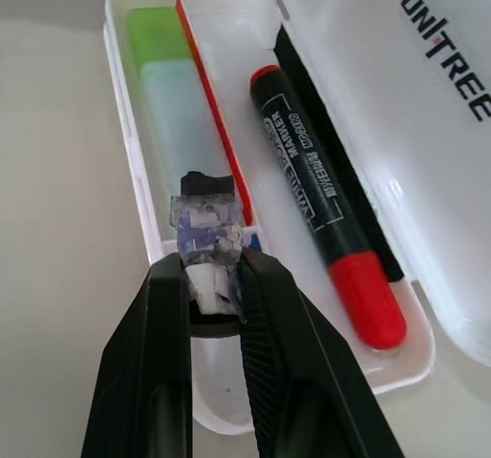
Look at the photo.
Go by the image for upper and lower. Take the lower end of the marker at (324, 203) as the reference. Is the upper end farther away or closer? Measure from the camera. farther away
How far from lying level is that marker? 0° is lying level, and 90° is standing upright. 2 degrees
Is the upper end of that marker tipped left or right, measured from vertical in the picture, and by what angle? 25 degrees left
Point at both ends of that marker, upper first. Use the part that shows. (261, 69) and (391, 348)
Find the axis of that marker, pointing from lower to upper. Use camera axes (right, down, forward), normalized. [-0.34, -0.90, 0.27]
